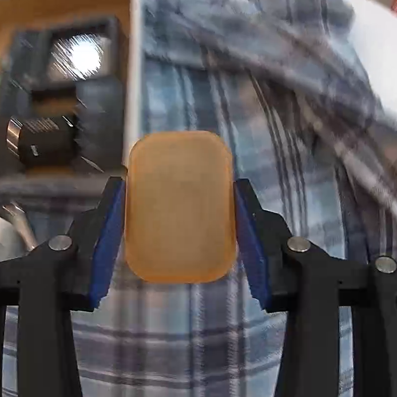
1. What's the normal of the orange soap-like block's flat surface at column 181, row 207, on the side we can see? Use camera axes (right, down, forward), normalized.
[-0.03, -0.14, -0.99]
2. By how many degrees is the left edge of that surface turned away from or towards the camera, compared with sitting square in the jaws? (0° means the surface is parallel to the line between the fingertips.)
away by 6 degrees
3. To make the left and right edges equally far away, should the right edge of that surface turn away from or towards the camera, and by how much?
turn it away from the camera by 5 degrees
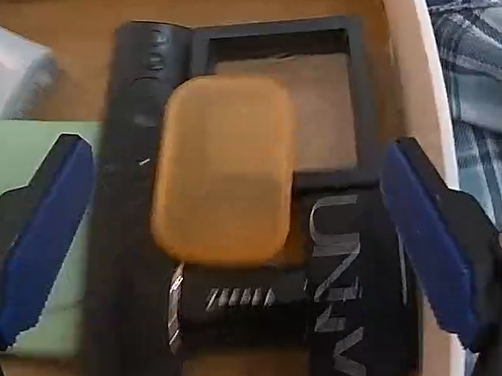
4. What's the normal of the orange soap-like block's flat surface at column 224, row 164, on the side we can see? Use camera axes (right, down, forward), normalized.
[-0.13, -0.19, -0.97]
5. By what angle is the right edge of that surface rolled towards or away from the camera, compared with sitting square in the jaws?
towards by 10 degrees
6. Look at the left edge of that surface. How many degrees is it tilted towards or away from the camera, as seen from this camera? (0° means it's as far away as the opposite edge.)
away by 11 degrees
